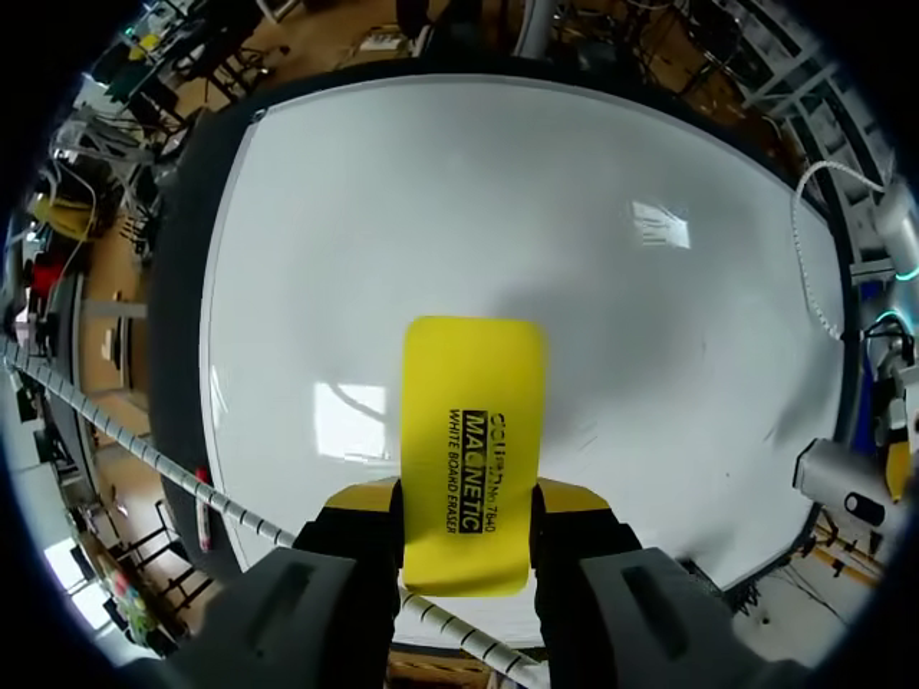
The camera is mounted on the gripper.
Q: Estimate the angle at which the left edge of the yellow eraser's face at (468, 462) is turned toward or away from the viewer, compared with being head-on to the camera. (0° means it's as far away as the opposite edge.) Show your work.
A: Normal (right, down, forward): x=0.00, y=-0.14, z=-0.99
Result: 2 degrees toward the viewer
